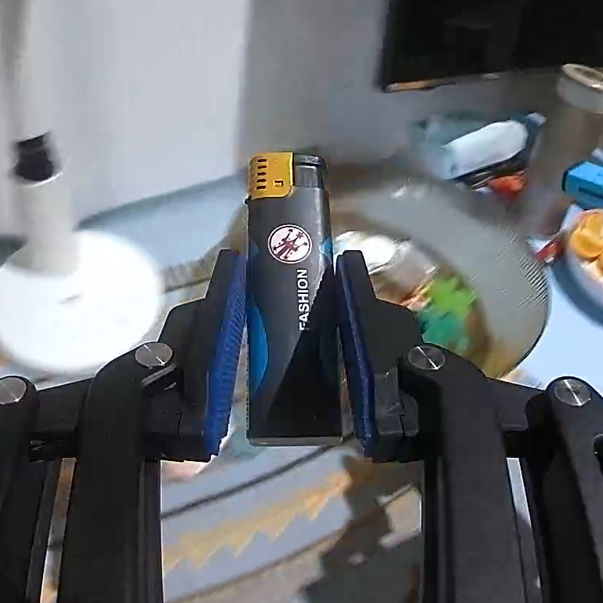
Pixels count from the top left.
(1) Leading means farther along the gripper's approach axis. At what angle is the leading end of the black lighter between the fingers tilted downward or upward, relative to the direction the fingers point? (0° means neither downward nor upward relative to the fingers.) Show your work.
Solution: Ends: upper (281, 152); lower (300, 444)
Axis, lower to upper (right, down, forward): [-0.07, -0.96, 0.26]
Fingers: [-0.04, -0.57, 0.82]
Result: upward by 40 degrees
